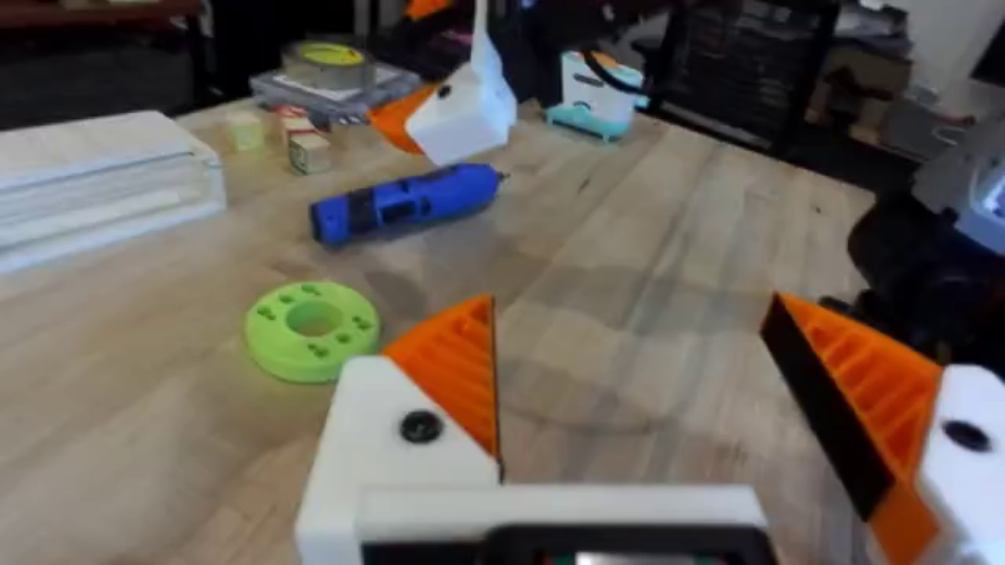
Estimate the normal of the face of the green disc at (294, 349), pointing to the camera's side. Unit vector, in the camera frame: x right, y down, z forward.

(0.17, -0.79, -0.59)

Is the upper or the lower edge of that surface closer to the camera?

Lower

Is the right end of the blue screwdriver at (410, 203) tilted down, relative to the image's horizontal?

No

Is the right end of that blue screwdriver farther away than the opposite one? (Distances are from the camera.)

Yes

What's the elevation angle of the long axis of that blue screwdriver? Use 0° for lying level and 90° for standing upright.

2 degrees

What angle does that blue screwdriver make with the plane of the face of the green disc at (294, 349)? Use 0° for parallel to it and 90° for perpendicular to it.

2 degrees

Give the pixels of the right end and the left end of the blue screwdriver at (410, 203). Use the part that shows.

(506, 180) and (310, 227)

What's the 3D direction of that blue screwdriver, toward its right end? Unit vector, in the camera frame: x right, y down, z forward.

(0.78, -0.29, 0.56)

